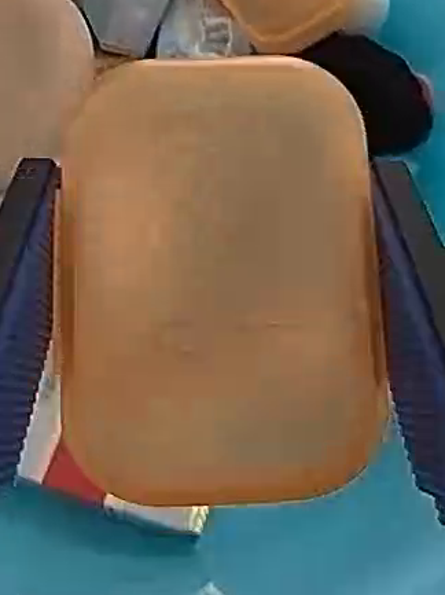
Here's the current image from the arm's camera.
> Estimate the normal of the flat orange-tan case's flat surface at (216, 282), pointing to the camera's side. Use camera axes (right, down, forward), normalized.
[0.08, -0.07, -0.99]
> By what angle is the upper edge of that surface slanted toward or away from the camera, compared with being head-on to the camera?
5° away
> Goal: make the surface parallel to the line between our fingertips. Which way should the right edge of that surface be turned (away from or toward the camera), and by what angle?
turn it 3° toward the camera
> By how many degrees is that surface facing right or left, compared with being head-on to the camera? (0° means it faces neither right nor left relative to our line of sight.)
4° right
